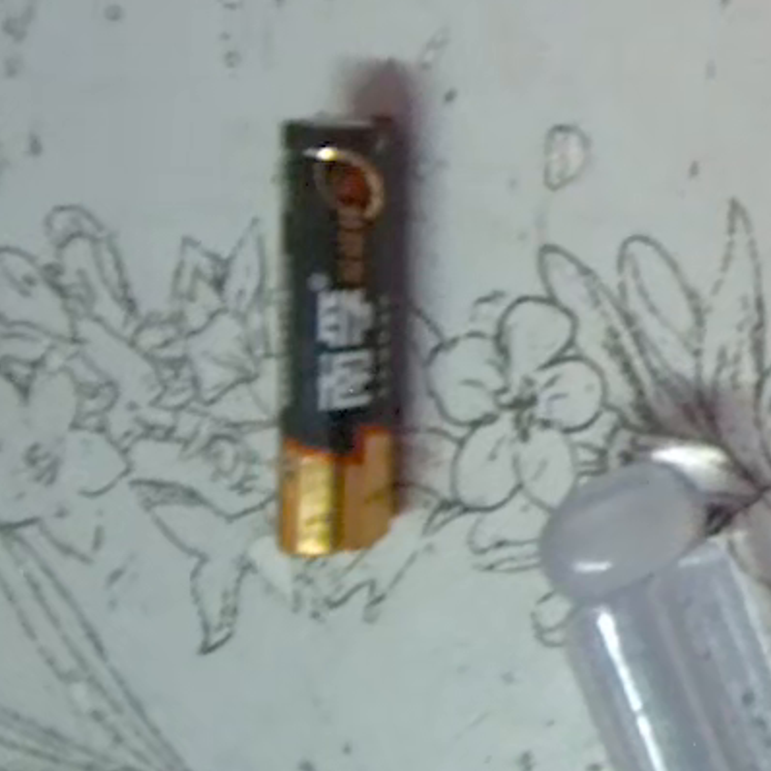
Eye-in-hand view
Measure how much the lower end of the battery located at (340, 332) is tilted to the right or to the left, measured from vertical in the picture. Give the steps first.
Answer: Ends: lower (334, 553); upper (346, 118)
Result: 2 degrees left
